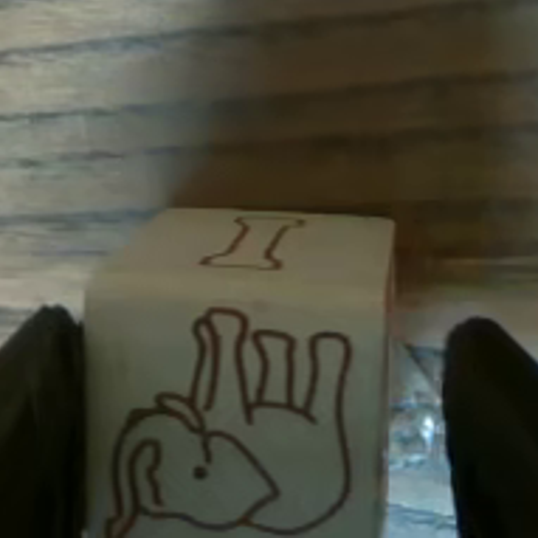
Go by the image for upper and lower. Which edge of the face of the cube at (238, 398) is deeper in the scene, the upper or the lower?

Lower.

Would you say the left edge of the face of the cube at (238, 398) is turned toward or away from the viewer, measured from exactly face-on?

Away.

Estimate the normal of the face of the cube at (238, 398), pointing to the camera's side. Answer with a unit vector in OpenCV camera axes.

[-0.13, 0.16, -0.98]

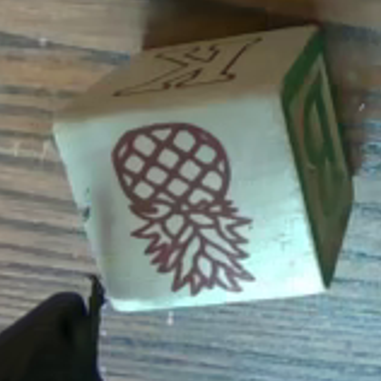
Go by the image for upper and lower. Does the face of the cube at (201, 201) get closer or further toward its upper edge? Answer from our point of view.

Closer.

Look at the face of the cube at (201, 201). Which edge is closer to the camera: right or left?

Right.

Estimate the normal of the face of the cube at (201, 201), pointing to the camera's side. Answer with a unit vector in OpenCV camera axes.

[-0.29, 0.46, -0.84]

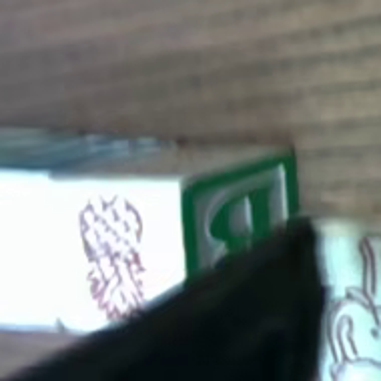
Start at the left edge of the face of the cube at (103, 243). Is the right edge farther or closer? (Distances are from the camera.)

Closer.

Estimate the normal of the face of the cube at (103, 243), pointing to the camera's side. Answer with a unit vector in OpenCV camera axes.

[-0.73, 0.20, -0.65]

